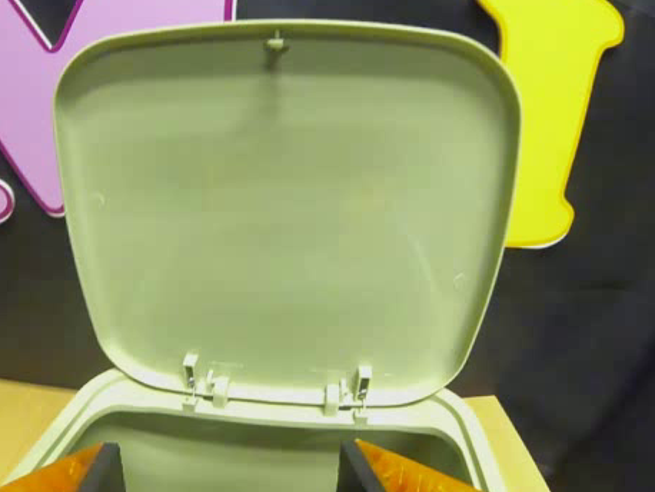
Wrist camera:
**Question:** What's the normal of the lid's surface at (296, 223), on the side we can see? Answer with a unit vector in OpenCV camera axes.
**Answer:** x=0.02, y=0.29, z=-0.96

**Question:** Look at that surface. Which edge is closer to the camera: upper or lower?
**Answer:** Upper.

